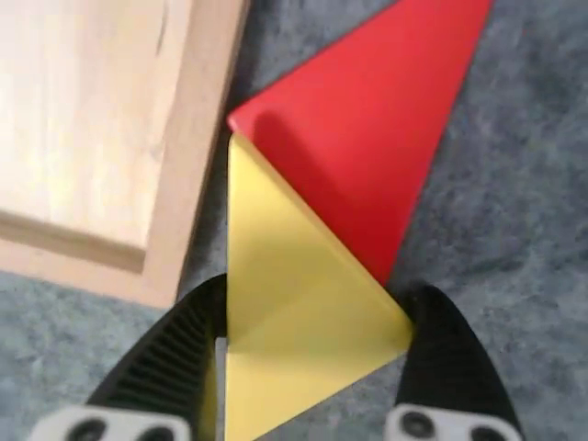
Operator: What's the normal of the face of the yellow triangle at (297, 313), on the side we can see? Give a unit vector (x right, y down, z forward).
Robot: (-0.04, 0.43, -0.90)
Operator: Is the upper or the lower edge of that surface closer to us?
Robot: upper
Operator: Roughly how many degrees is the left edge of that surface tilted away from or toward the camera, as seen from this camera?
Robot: away by 2°
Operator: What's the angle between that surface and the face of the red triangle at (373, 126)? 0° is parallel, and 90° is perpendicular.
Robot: 3°
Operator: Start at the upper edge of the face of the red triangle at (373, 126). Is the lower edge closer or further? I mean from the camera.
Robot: further
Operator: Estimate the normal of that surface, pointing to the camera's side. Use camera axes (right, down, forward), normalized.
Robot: (0.00, 0.40, -0.92)
